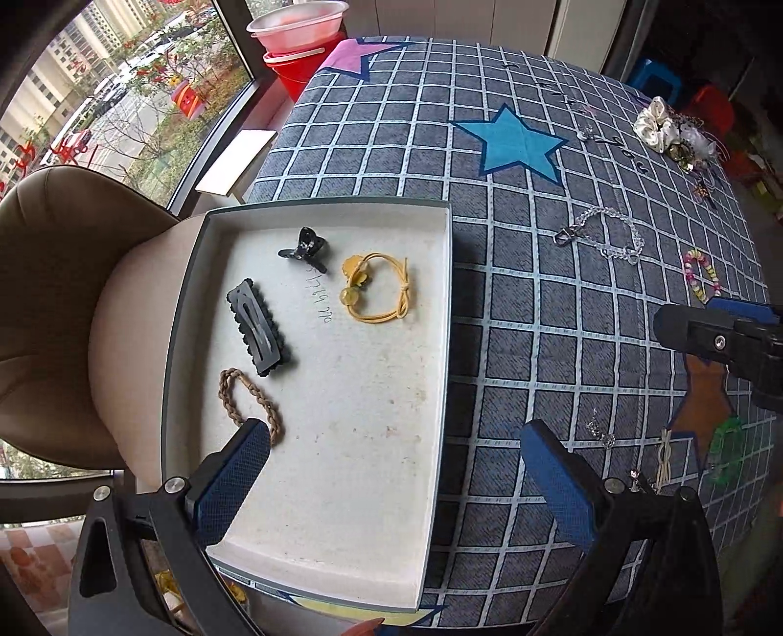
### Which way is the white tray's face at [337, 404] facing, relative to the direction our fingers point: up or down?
up

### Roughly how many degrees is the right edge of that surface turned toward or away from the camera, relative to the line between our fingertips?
4° toward the camera

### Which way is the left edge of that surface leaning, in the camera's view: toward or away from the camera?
away from the camera

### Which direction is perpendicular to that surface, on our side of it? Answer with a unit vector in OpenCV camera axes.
x=-0.07, y=-0.26, z=-0.96

